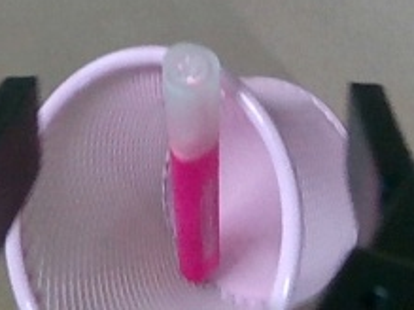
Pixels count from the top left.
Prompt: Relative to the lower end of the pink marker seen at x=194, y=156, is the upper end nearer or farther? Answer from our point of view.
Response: nearer

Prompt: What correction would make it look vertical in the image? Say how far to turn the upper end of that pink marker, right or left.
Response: turn it right by 1 deg

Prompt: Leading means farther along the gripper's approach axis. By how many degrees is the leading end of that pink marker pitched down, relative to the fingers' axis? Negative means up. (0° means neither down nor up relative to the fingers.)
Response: 56

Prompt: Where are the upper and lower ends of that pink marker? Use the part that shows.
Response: x=192, y=43 and x=197, y=281

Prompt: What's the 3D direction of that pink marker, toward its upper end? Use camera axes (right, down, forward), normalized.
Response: [0.00, -0.49, -0.87]

